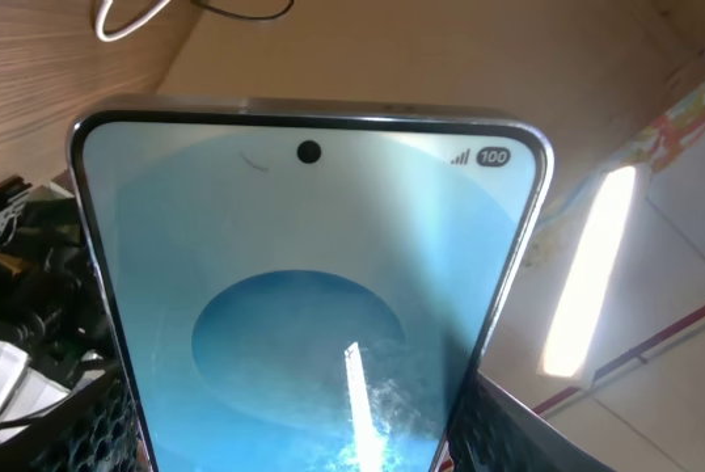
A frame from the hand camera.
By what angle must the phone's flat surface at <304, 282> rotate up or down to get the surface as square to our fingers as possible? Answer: Turn it up by 3°
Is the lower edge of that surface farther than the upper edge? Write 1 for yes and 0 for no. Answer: 1
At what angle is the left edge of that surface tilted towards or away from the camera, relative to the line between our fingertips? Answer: Away by 1°
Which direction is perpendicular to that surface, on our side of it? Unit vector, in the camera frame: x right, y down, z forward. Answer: x=0.09, y=0.48, z=-0.87
